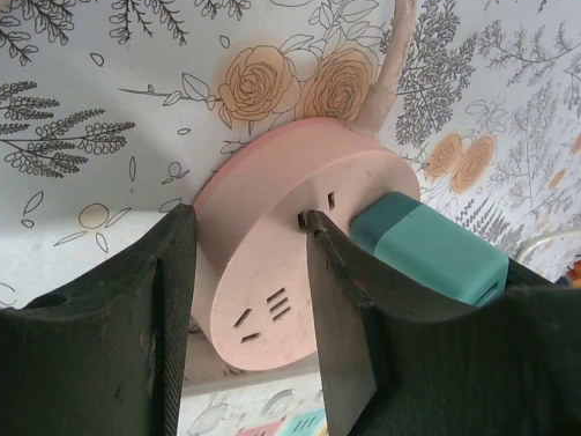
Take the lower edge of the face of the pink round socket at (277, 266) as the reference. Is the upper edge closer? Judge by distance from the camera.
yep
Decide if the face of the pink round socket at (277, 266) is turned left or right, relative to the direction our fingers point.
right
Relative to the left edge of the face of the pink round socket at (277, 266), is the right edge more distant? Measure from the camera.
yep
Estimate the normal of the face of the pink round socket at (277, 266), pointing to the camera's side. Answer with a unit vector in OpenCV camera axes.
x=0.59, y=0.53, z=-0.62
